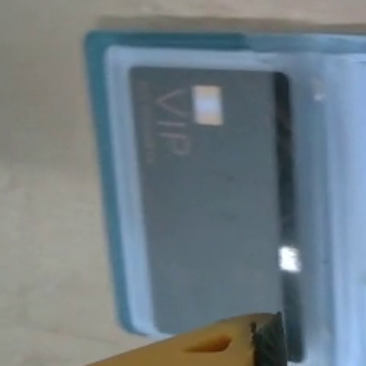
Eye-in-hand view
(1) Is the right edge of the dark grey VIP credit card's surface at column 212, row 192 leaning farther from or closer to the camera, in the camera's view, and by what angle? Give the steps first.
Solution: Normal (right, down, forward): [-0.60, 0.31, -0.74]
Result: Closer by 37°.
